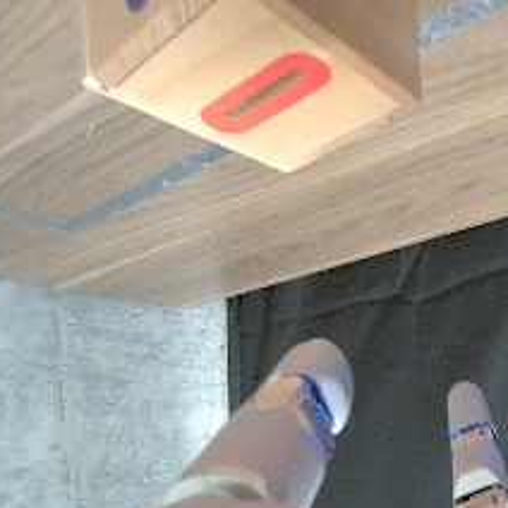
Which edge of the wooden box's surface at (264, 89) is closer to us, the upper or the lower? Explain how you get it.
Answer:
Normal (right, down, forward): [0.02, 0.94, -0.33]
Result: upper
